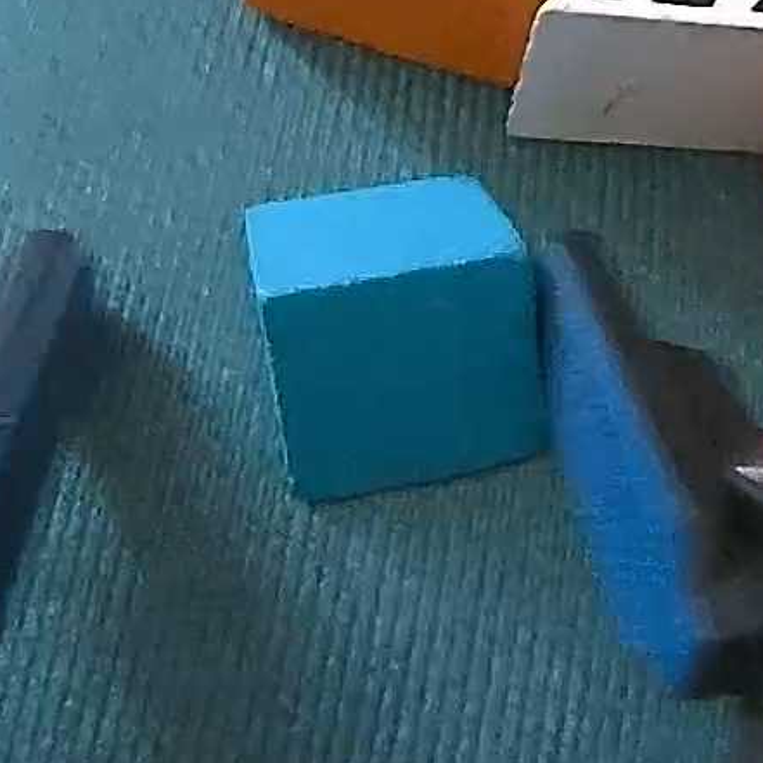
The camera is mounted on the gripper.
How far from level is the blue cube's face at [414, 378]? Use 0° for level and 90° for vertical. 40°.
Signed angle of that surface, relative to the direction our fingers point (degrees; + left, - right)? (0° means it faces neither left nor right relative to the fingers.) -6
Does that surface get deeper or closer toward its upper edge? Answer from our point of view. Closer.
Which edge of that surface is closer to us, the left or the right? Left.
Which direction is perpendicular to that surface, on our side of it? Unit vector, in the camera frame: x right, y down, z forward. (0.16, 0.40, -0.90)
